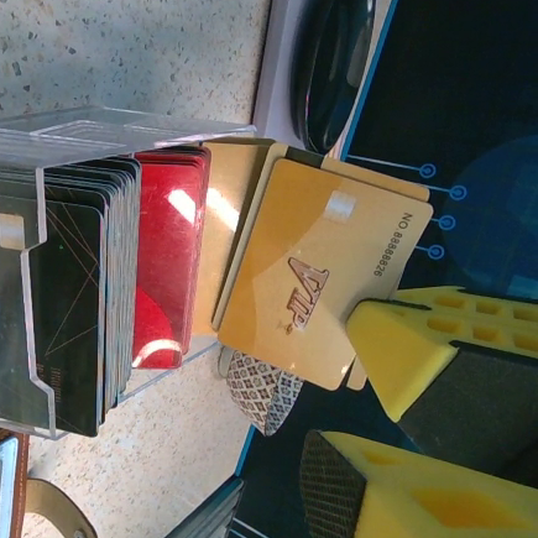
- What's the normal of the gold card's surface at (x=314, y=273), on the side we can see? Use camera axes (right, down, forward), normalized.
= (-0.16, 0.35, -0.92)
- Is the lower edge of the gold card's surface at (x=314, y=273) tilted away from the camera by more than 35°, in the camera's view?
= No
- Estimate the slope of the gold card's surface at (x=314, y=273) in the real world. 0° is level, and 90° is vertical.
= 77°
